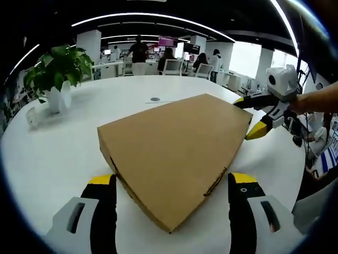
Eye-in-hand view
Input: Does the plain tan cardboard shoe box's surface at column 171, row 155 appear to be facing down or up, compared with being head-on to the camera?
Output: Up
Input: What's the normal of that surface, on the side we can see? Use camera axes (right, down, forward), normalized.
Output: [0.08, -0.81, -0.59]
